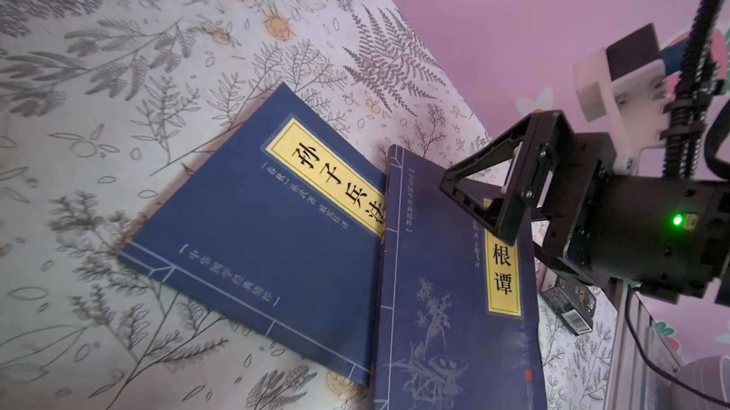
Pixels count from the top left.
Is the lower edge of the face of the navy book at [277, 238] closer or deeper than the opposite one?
Closer
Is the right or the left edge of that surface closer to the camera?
Left
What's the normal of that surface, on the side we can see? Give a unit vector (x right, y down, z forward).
[0.41, -0.45, -0.79]
